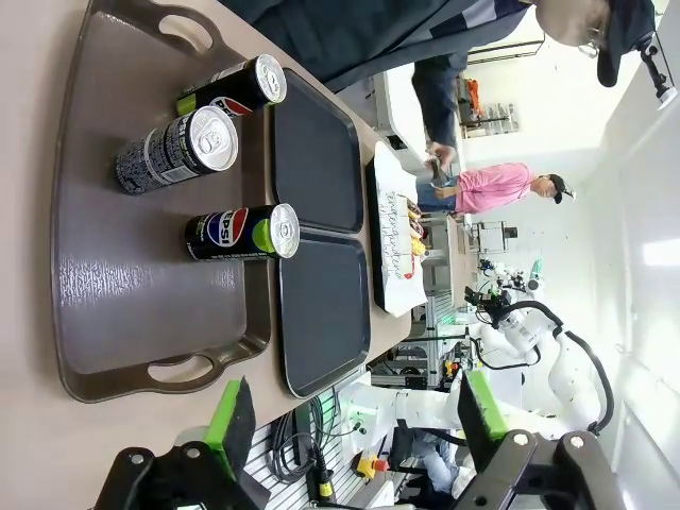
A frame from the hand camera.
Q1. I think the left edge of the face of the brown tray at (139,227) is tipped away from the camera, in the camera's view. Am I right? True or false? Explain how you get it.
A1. Normal (right, down, forward): x=0.90, y=-0.08, z=-0.43
Result: False

